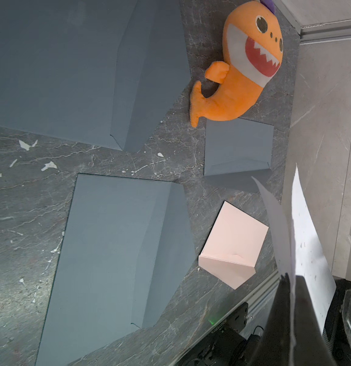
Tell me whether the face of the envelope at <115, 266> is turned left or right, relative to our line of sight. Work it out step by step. Normal (right, down, forward): x=0.53, y=0.19, z=-0.82
Result: right
